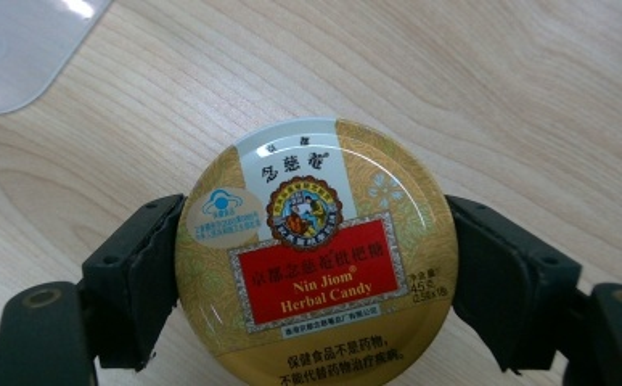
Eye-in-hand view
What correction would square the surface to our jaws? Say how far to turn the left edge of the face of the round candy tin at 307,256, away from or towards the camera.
0 deg

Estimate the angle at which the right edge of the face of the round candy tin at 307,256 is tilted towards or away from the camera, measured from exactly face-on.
away by 5 deg

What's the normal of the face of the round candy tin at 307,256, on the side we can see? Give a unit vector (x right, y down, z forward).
(0.10, 0.01, -1.00)

